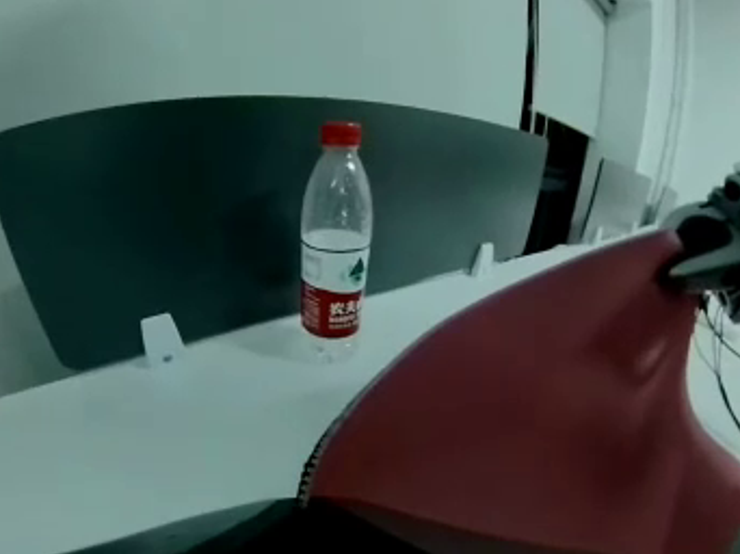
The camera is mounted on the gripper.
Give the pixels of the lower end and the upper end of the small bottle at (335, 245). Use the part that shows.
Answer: (325, 360) and (344, 122)
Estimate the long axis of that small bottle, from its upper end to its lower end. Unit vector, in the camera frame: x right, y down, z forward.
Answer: x=-0.13, y=0.95, z=0.30
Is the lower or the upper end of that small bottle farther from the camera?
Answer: Lower.
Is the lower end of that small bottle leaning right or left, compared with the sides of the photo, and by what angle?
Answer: 5° left.
